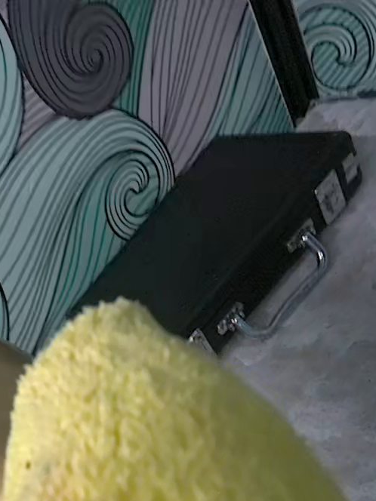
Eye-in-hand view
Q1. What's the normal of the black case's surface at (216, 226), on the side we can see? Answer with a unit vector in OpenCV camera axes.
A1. [-0.46, -0.71, -0.53]

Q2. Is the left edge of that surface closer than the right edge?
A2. no

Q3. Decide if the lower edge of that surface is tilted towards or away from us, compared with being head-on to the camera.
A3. towards

